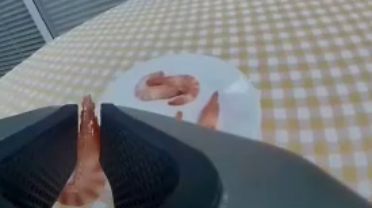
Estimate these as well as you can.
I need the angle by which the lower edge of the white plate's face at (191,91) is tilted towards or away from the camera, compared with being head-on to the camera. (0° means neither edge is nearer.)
towards the camera by 38°
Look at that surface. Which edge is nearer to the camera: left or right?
the right edge
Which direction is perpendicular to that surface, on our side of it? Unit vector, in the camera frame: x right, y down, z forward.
[-0.14, -0.57, -0.81]
